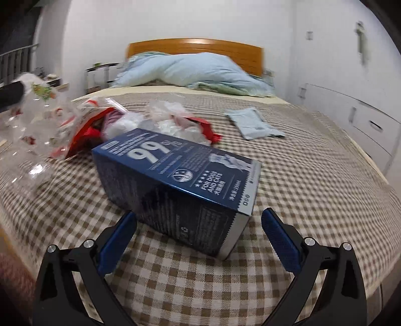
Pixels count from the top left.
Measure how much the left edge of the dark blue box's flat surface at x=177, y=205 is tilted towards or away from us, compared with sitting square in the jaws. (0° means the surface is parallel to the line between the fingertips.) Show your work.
Normal (right, down, forward): [-0.40, 0.43, -0.81]
Line between the fingertips: [1.00, 0.00, 0.01]
Result: Away from us by 24 degrees.
